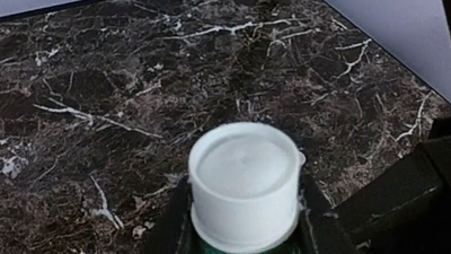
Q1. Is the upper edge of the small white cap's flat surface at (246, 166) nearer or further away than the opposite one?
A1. further away

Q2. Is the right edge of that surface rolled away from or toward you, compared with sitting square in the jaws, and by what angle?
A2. 1° toward me

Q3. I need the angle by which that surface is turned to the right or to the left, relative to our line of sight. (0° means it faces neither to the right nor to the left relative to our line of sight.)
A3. 2° to the left

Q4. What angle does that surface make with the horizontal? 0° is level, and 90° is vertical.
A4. 20°

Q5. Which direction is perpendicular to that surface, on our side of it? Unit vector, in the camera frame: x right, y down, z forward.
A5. [-0.06, -0.52, -0.85]

